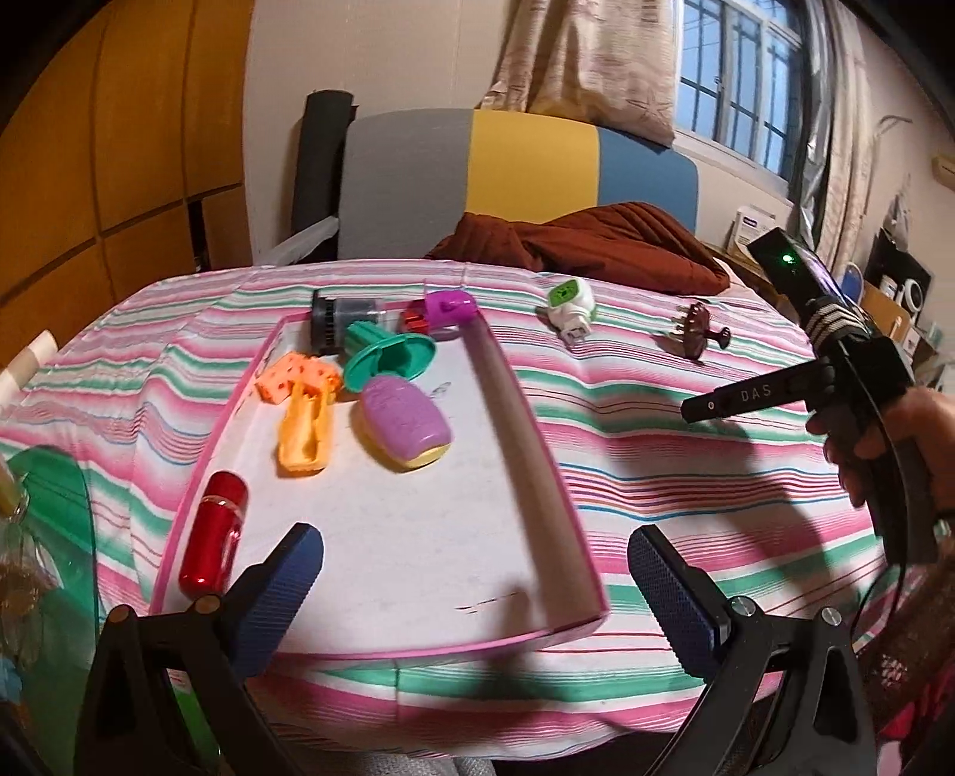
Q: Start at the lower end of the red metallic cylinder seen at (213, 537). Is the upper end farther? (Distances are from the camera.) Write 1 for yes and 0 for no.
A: 1
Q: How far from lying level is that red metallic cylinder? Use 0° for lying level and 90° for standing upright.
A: 3°.
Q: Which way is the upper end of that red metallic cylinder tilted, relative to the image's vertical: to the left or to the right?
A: Right.
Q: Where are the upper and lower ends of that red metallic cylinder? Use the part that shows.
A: (234, 473) and (196, 602)
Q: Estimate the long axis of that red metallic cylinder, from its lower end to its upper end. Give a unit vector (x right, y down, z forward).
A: (-0.10, -0.62, 0.78)
